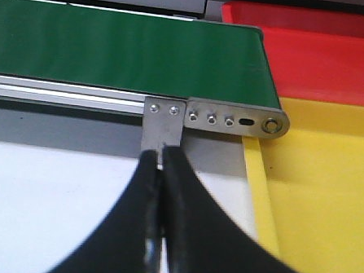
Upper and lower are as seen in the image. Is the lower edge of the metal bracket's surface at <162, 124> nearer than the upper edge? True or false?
false
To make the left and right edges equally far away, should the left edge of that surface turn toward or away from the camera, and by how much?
turn it 6 degrees toward the camera
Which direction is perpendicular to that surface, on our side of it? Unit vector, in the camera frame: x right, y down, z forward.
x=-0.04, y=0.62, z=-0.78
